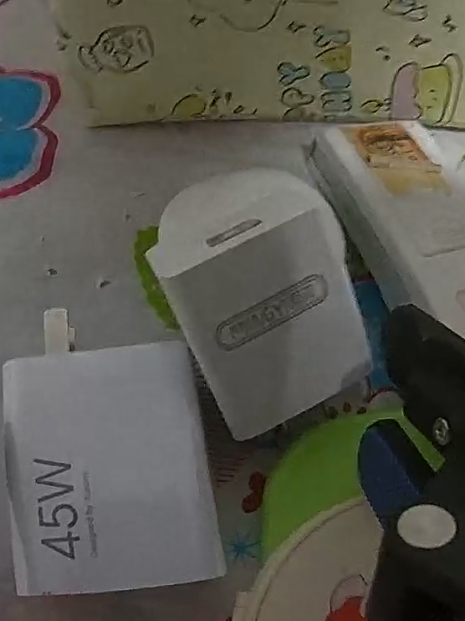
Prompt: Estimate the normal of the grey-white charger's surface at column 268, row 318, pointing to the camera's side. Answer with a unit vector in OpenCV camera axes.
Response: x=0.27, y=0.28, z=-0.92

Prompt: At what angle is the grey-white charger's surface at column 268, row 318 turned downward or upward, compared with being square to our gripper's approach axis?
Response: up by 3°

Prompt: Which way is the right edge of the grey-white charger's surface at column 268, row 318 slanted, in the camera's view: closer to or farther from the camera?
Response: farther

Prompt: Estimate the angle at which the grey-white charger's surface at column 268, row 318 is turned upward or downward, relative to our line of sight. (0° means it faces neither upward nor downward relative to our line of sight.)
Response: down by 18°

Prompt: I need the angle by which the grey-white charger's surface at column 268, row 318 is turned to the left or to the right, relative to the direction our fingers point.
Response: right by 8°

